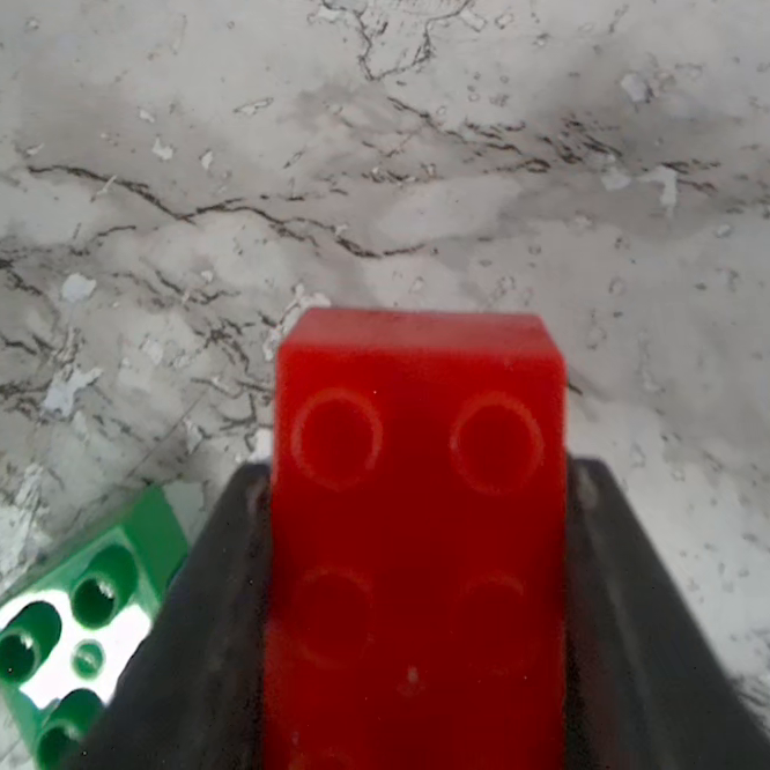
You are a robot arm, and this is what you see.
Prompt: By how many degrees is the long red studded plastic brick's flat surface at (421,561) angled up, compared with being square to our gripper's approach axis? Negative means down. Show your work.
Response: Normal (right, down, forward): x=-0.01, y=0.24, z=-0.97
Fingers: x=0.02, y=-0.73, z=0.68
Result: 33

